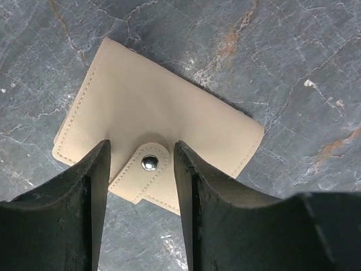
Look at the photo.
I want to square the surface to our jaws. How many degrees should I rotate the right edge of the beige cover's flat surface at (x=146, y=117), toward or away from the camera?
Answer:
turn it away from the camera by 1°
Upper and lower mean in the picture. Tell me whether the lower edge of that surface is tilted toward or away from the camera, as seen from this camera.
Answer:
away
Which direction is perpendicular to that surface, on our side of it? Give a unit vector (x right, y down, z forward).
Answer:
(0.13, 0.30, -0.94)
